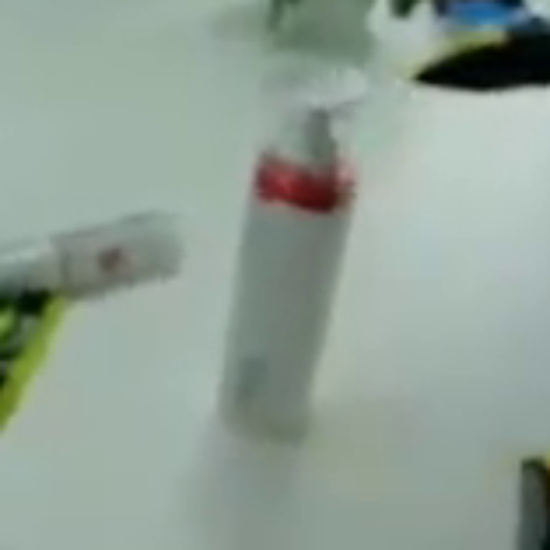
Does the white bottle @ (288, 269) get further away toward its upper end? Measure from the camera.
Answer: No
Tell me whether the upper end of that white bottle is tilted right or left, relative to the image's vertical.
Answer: Right
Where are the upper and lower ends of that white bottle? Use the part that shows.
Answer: (314, 105) and (253, 431)
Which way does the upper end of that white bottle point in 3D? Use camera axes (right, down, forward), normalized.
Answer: (0.15, -0.87, -0.47)
